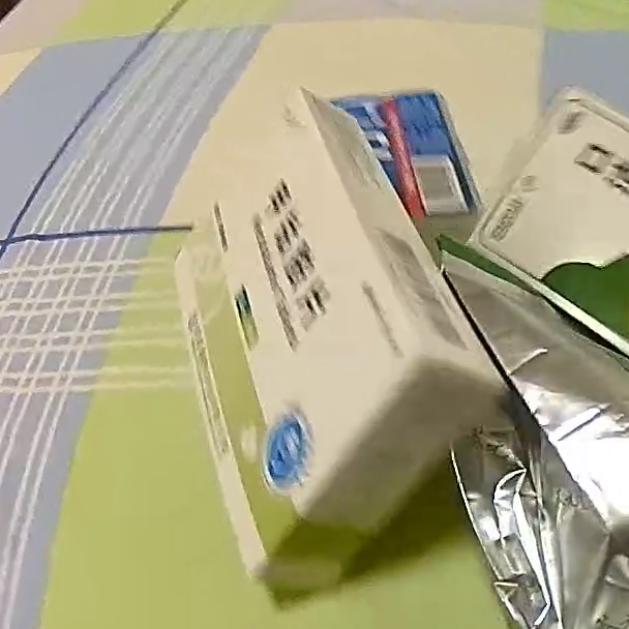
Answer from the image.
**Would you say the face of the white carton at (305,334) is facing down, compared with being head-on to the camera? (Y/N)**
N

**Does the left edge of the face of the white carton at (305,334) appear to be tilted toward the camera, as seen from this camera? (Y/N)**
N

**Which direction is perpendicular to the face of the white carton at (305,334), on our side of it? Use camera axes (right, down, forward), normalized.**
(-0.79, -0.26, -0.56)

